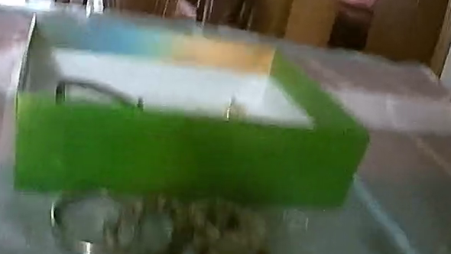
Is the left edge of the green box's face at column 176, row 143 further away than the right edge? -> no
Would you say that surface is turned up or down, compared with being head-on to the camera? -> down
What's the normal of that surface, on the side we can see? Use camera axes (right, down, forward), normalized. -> x=0.30, y=0.47, z=-0.83
